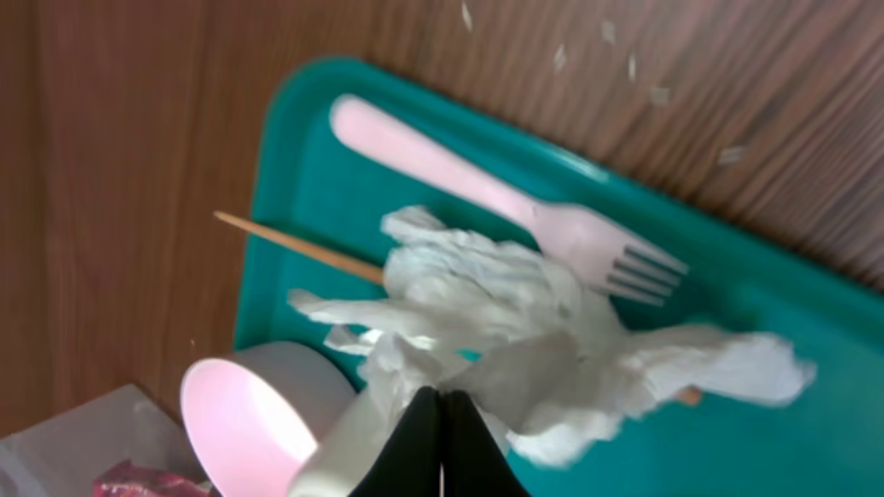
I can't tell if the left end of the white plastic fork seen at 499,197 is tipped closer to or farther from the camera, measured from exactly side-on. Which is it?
farther
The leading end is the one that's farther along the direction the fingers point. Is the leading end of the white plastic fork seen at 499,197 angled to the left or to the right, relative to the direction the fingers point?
left
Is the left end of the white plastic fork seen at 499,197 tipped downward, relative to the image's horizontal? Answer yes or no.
no
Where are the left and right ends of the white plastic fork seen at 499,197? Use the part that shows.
330,111 and 674,289
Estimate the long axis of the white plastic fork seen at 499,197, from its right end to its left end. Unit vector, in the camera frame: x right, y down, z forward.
x=-0.81, y=-0.48, z=0.33
